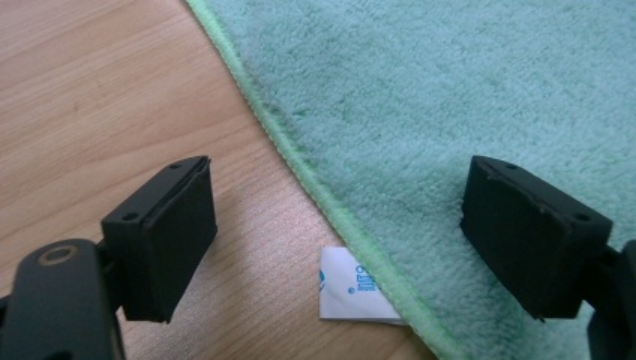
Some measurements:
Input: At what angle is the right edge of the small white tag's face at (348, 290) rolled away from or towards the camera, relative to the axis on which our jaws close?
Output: 3 degrees towards
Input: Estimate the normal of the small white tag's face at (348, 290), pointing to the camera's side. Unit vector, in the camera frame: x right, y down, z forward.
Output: [-0.06, -0.39, -0.92]
